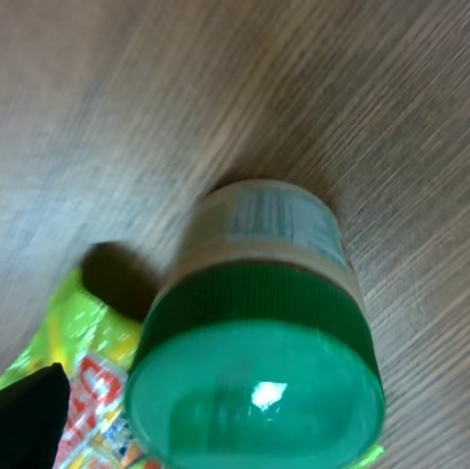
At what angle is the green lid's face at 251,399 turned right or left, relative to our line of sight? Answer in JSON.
{"direction": "left", "degrees": 4}
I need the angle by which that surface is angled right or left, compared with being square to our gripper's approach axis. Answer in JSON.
{"direction": "none", "degrees": 0}
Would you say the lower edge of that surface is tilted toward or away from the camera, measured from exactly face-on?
Away
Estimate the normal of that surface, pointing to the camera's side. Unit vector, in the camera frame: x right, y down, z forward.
x=-0.09, y=0.40, z=-0.91
